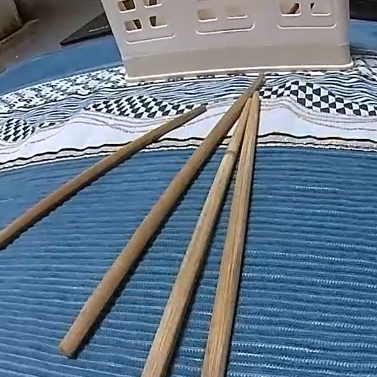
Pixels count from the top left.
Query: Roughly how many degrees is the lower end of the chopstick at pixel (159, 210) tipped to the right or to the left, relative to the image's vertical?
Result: left by 36 deg
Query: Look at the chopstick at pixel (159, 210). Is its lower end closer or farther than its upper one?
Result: closer
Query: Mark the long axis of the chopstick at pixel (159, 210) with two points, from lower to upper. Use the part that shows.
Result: (64, 355) and (264, 75)
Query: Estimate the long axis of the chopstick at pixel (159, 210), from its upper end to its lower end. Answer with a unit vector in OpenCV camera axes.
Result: x=-0.43, y=0.63, z=-0.65
